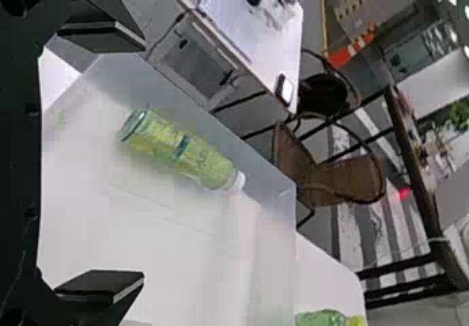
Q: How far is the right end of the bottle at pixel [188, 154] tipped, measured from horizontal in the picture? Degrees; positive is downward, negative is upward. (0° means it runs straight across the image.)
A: 30
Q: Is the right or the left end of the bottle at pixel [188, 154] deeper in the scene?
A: The right end.
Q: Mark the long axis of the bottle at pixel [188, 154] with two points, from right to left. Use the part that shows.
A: [242, 186] and [127, 119]
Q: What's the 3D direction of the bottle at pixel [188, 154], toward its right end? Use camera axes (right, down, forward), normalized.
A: x=0.73, y=0.47, z=0.50
